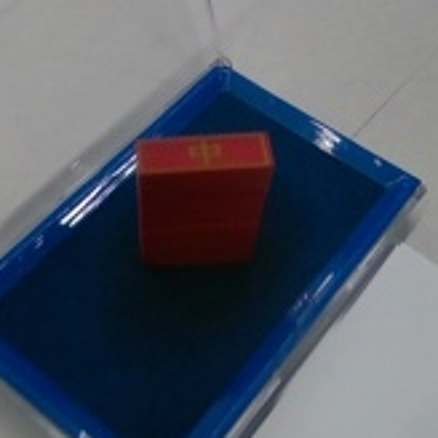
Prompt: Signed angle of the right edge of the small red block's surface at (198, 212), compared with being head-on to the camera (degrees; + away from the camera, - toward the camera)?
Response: 5

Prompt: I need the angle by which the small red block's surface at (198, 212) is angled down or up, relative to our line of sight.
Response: 53 deg down

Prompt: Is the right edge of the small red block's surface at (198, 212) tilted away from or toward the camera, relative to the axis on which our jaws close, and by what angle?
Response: 2 deg away from the camera

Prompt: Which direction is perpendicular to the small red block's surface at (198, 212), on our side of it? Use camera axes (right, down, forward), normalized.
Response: x=0.07, y=0.81, z=-0.58

